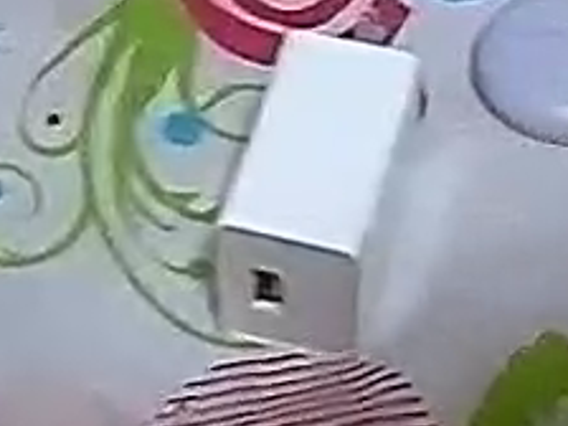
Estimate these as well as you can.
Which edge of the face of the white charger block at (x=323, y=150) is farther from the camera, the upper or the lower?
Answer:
the upper edge
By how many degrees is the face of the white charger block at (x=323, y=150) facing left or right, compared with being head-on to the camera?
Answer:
3 deg right
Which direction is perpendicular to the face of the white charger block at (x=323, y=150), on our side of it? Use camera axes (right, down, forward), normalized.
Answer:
(0.02, -0.55, -0.84)
